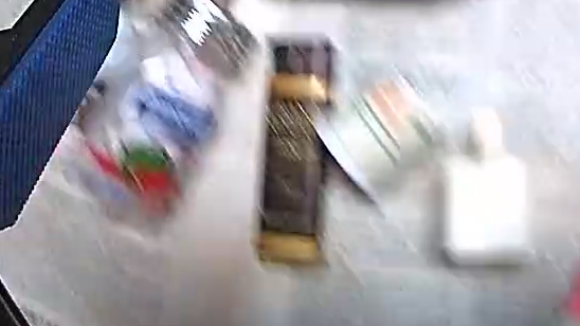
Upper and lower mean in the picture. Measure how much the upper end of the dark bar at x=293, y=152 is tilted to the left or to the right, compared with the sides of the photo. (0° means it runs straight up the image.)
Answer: 3° to the right
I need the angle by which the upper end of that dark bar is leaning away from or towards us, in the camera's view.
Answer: 3° away from us
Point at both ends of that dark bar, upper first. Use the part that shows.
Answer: x=299, y=37 and x=289, y=266
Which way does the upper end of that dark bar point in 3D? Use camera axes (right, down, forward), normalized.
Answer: [0.06, -1.00, 0.04]
